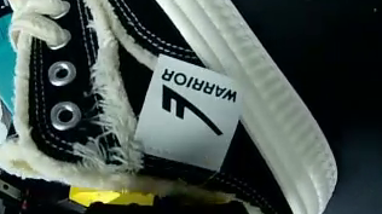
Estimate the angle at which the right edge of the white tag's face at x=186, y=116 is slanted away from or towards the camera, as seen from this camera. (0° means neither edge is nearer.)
away by 3 degrees
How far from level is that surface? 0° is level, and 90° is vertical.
64 degrees
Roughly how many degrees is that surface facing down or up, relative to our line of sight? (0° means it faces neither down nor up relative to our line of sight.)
up by 2 degrees
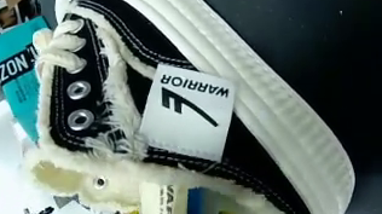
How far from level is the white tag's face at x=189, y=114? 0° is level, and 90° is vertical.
64 degrees
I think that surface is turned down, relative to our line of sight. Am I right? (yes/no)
no
